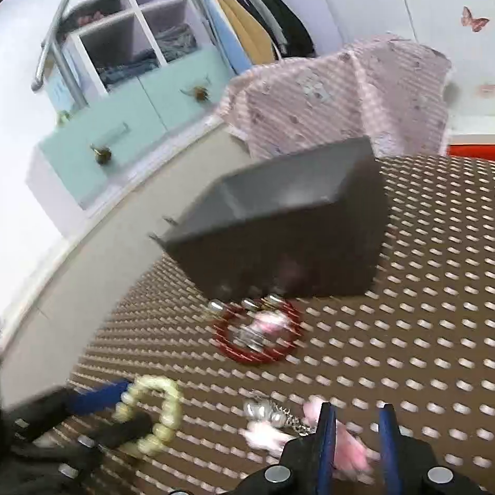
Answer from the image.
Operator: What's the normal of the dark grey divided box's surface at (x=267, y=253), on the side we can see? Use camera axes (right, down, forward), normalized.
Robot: [-0.41, 0.64, -0.65]
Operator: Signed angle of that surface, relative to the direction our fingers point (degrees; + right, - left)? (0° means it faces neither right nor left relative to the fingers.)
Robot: -16
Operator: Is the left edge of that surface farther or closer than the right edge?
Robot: Farther
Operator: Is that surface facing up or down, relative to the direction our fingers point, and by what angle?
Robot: 41° down
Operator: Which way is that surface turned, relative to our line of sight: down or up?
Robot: Down
